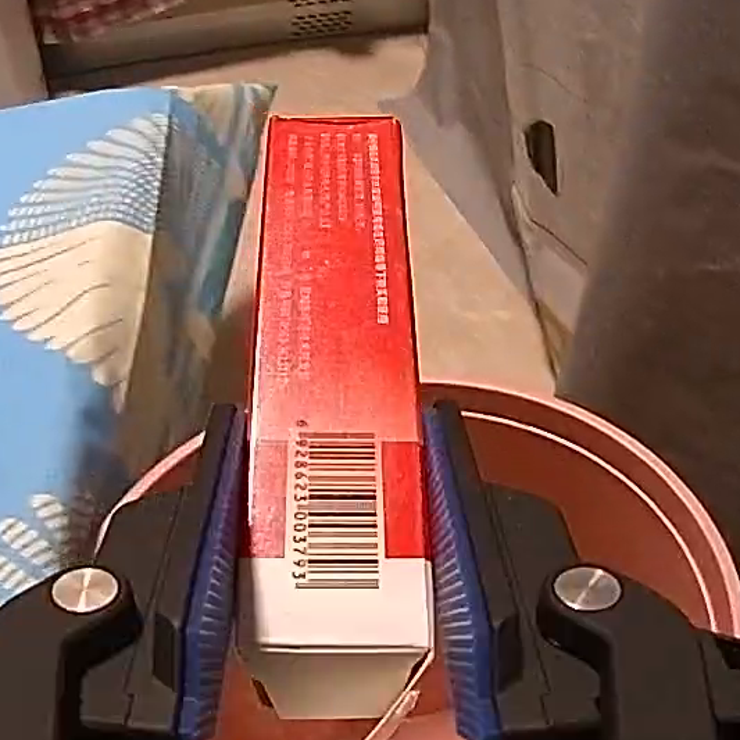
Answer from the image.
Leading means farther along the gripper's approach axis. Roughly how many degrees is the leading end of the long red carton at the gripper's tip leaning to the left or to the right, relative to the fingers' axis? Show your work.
Ends: upper 328,117; lower 347,719
Axis, lower to upper (right, down, forward): [-0.05, -0.86, 0.51]
Fingers: [-0.04, -0.41, 0.91]
Result: To the left by 2°.
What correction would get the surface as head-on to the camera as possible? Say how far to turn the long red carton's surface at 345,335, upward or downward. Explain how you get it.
Normal (right, down, forward): [0.03, -0.54, -0.84]
Result: Turn it downward by 35°.
